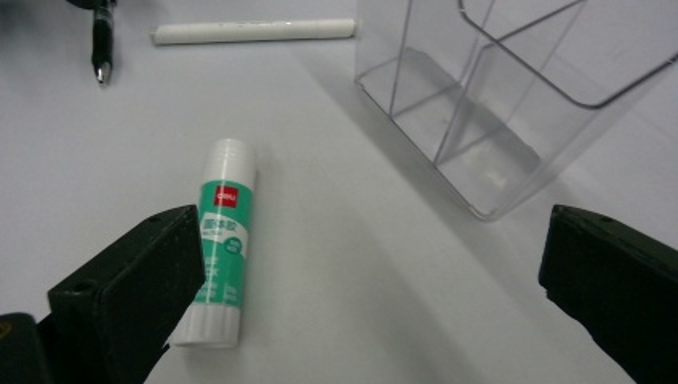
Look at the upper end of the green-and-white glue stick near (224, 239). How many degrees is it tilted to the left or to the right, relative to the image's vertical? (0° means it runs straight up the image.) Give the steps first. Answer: Ends: upper (229, 138); lower (219, 348)
Result: right by 3°
